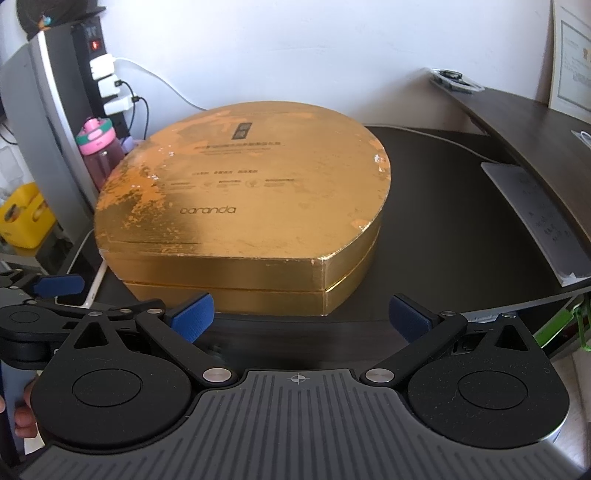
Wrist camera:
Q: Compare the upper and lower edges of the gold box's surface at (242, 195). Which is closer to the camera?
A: The lower edge
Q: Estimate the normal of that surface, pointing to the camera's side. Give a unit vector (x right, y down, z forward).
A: (-0.06, -0.64, -0.76)
